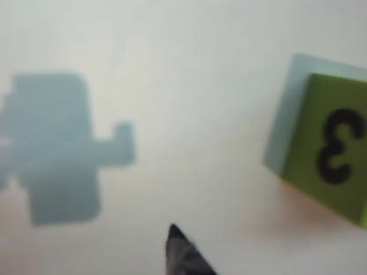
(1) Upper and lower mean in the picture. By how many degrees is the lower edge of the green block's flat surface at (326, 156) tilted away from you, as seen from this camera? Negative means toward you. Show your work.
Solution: Normal (right, down, forward): [-0.89, -0.16, -0.43]
Result: -11
